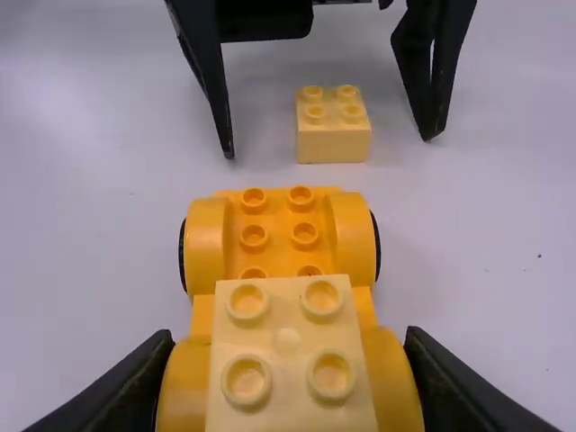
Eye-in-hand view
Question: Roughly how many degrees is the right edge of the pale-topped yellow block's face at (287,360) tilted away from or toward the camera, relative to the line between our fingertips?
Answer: 0°

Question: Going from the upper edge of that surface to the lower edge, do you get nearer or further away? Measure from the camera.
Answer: nearer

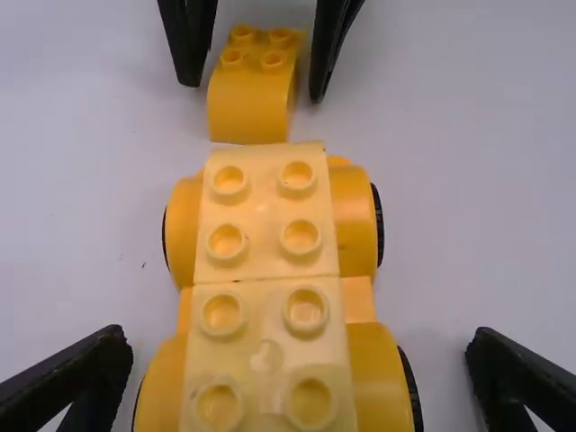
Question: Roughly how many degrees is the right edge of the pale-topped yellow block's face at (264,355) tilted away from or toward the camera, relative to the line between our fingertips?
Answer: 2° toward the camera

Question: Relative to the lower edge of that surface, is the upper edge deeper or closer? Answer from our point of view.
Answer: deeper

